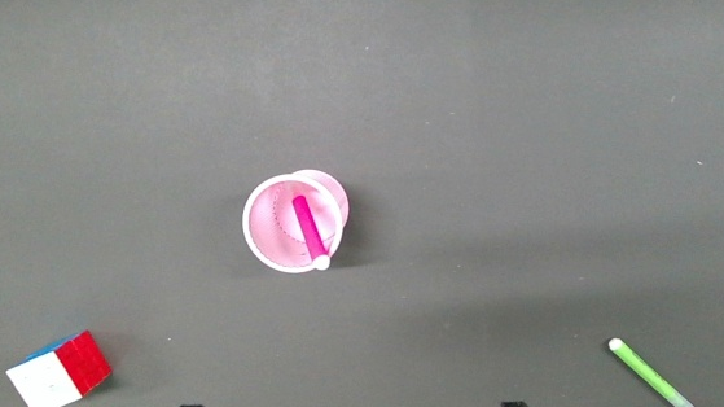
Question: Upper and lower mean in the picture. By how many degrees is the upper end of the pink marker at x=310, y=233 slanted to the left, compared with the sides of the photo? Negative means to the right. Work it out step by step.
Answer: Ends: upper x=296, y=196; lower x=324, y=269
Result: 21

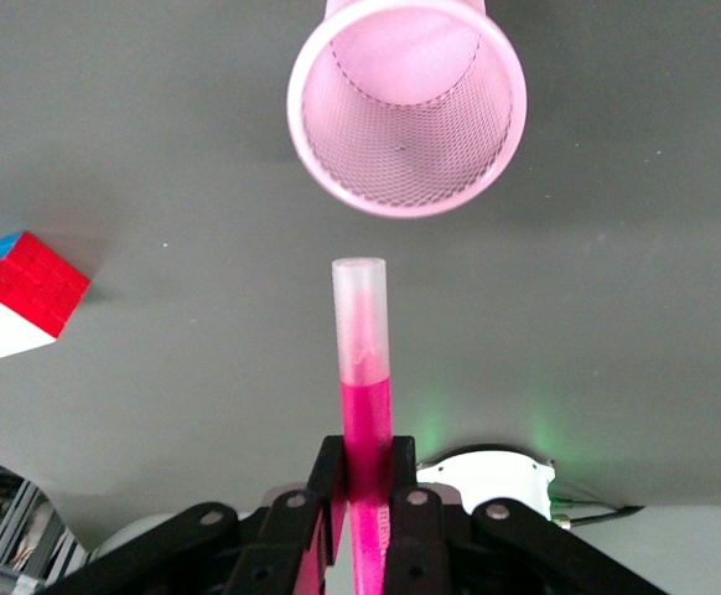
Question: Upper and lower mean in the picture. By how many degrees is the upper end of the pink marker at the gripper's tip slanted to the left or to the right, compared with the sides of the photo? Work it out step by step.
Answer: Ends: upper x=356, y=259; lower x=375, y=594
Result: 3° left

